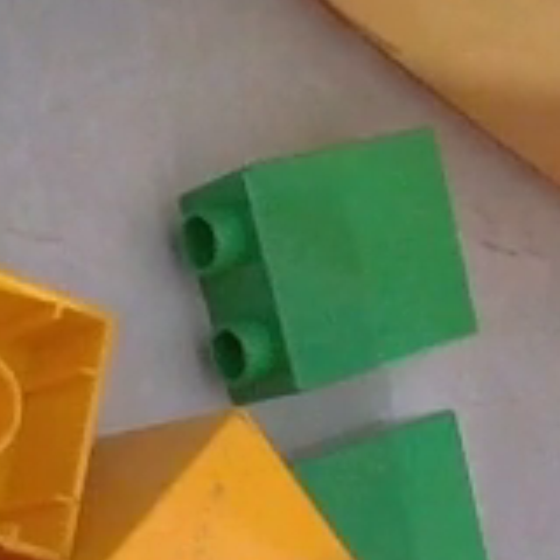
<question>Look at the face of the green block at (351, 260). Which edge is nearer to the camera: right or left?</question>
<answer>Left.</answer>
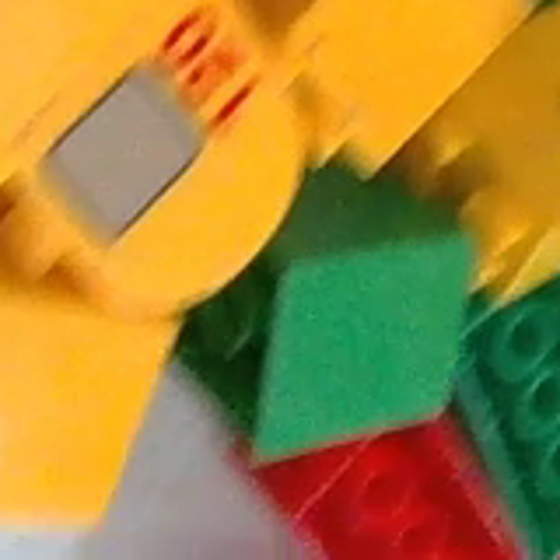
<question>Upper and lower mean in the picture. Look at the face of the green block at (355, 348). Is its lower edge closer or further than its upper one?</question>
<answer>Further.</answer>
